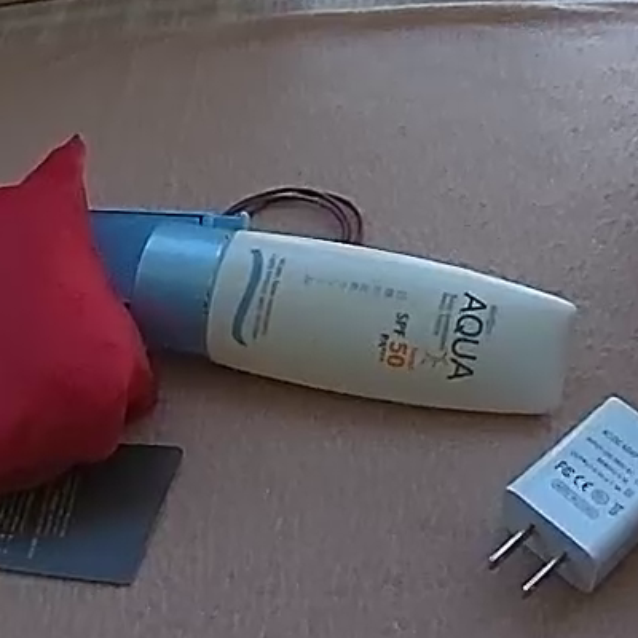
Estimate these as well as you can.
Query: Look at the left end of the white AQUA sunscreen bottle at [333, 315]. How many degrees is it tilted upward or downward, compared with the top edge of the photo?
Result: 11 degrees up
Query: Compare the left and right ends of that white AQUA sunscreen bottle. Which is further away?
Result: left
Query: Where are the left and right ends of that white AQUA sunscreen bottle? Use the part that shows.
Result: [98, 269] and [568, 362]
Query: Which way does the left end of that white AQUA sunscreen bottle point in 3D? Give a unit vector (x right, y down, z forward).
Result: (-0.96, -0.19, 0.19)
